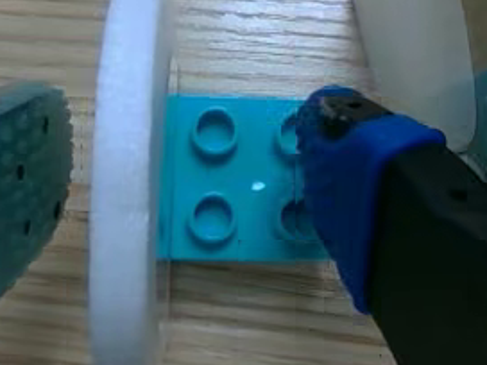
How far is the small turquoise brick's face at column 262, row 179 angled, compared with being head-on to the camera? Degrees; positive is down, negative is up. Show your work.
Normal (right, down, forward): x=0.30, y=0.09, z=-0.95
Result: 6
